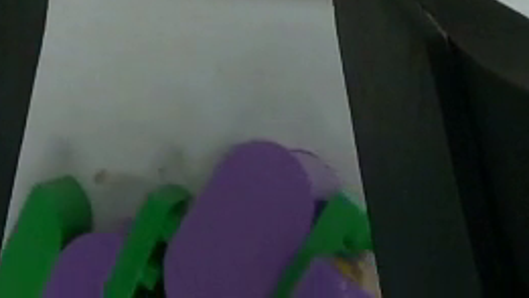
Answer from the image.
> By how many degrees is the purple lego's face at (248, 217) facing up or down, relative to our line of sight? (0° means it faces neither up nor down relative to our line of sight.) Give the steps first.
Normal (right, down, forward): (-0.38, -0.07, -0.92)
Result: Up by 1 deg
